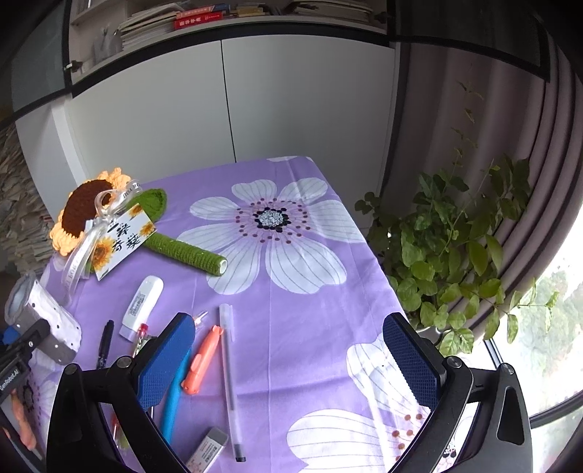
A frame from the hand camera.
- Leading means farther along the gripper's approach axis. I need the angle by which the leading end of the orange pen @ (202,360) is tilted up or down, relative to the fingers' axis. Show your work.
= Ends: upper (218,325); lower (187,394)
Axis, lower to upper (right, down, forward): [0.26, -0.66, 0.71]
Fingers: [-0.01, -0.20, 0.98]
Result: 31° up
